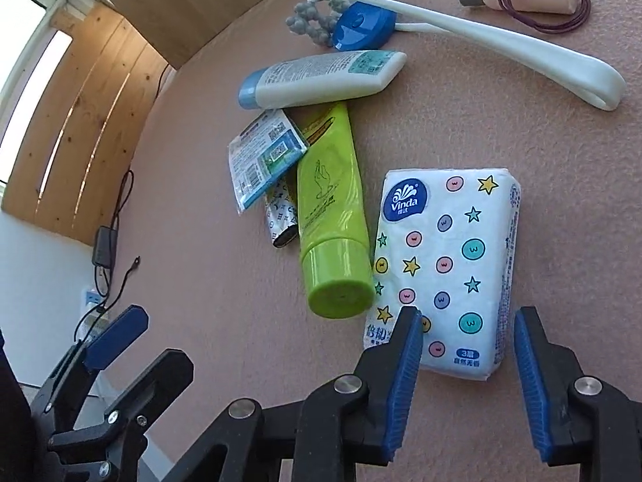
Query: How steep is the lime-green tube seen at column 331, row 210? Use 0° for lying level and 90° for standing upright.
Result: 15°
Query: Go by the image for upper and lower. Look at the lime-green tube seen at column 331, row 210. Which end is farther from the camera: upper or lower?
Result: upper
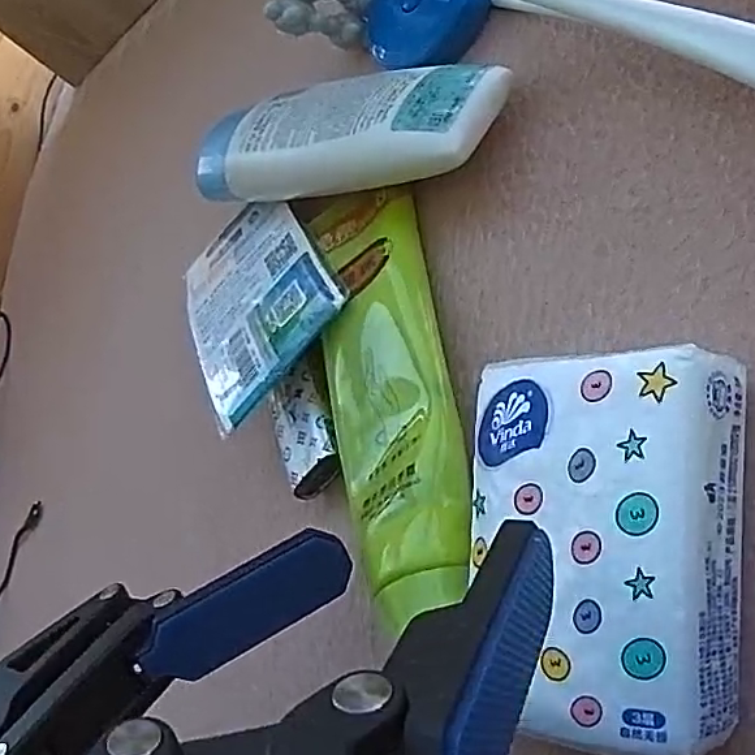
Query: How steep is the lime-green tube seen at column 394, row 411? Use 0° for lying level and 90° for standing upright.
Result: 4°
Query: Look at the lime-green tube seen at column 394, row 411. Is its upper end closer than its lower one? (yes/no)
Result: no
